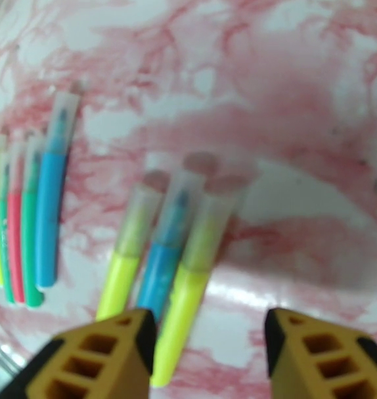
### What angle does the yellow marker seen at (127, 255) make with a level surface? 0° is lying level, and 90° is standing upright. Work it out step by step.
Ends: lower (107, 323); upper (150, 186)
Axis, upper to lower (right, down, forward): x=-0.35, y=0.93, z=0.10
Up: x=-0.33, y=0.15, z=-0.93
Result: 9°.

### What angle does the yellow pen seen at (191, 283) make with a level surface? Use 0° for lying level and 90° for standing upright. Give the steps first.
Ends: upper (227, 173); lower (155, 387)
Axis, lower to upper (right, down, forward): x=0.30, y=-0.95, z=-0.11
Up: x=-0.33, y=0.15, z=-0.93
Result: 8°.

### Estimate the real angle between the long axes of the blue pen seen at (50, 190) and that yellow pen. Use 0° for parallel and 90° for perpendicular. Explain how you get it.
Ends: upper (69, 92); lower (46, 289)
Axis, lower to upper (right, down, forward): x=0.23, y=-0.95, z=-0.20
Other ends: upper (227, 173); lower (155, 387)
Other axis, lower to upper: x=0.30, y=-0.95, z=-0.11
Result: 6°.

